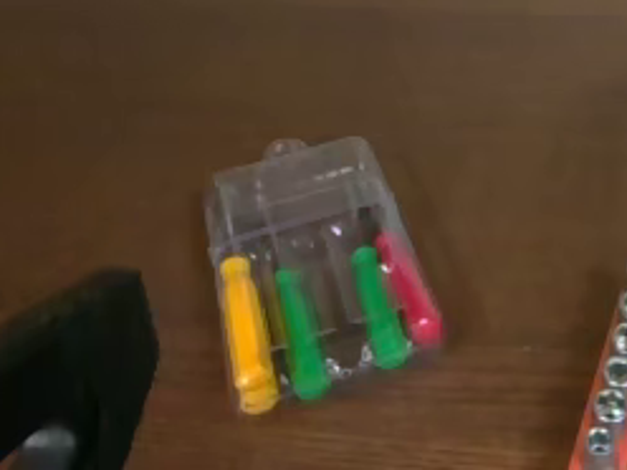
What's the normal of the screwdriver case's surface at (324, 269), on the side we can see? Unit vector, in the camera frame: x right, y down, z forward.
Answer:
[-0.23, -0.67, -0.70]
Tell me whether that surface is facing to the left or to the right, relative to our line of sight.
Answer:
to the left
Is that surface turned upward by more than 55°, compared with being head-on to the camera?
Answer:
no
